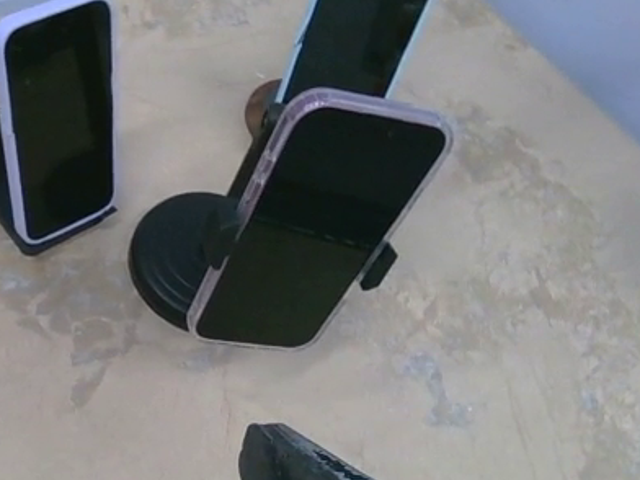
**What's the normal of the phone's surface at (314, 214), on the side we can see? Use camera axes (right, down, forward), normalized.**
x=0.26, y=0.67, z=-0.69

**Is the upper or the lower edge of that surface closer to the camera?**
The upper edge

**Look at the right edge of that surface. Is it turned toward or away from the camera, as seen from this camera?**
Away from the camera

